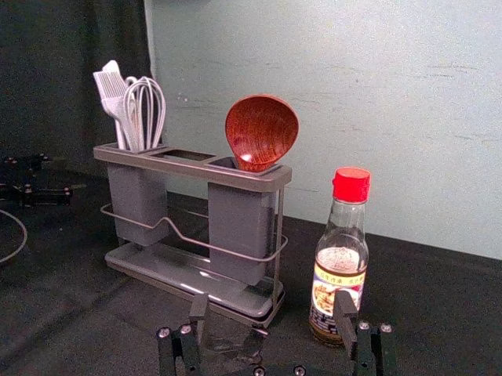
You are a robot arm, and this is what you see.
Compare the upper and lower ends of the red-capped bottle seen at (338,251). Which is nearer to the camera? the upper end
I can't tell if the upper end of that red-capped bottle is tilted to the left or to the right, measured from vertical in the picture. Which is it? to the right
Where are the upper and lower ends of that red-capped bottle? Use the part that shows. (359,168) and (315,339)
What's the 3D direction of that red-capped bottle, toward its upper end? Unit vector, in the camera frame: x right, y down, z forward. (0.09, -0.91, -0.41)
